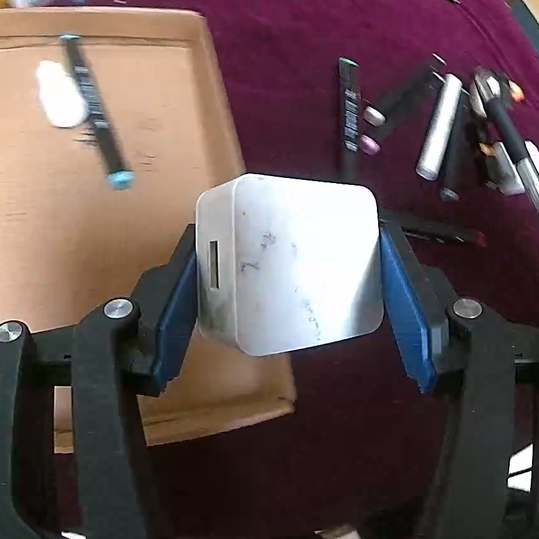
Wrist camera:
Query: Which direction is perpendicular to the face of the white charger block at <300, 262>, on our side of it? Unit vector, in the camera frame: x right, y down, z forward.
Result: x=0.50, y=-0.03, z=-0.87
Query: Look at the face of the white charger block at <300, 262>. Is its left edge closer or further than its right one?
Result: closer
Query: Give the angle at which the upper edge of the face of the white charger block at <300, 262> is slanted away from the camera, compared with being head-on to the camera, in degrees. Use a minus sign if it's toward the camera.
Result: 4
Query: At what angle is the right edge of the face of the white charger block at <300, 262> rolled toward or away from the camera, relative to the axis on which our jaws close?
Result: away by 32°
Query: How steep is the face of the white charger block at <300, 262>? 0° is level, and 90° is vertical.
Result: 18°
